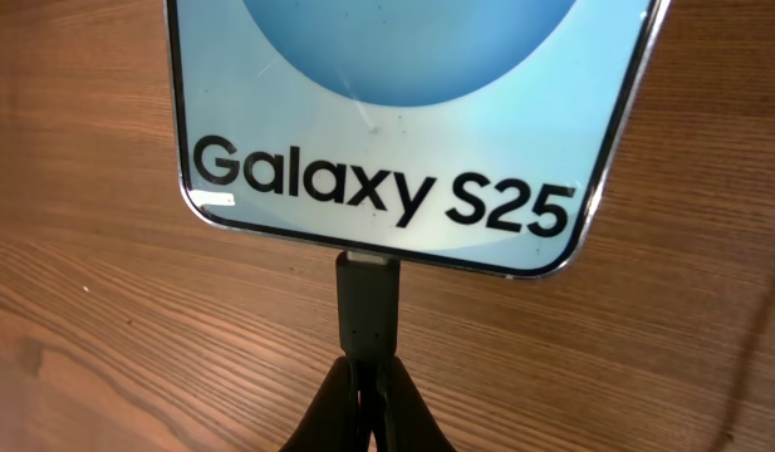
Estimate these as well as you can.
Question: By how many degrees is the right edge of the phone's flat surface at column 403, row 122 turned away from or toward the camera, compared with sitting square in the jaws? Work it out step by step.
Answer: Normal (right, down, forward): x=-0.16, y=0.36, z=-0.92
Line between the fingertips: x=1.00, y=0.01, z=0.04
Result: toward by 11 degrees

